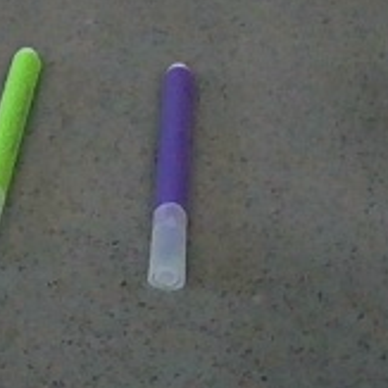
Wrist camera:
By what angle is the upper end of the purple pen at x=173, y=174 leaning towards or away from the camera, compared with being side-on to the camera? 46° away from the camera
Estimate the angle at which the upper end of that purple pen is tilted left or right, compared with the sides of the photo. 4° right
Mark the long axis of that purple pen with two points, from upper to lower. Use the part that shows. x=180, y=65 and x=165, y=289
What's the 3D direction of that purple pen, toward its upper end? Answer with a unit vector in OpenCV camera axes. x=0.04, y=-0.72, z=0.70
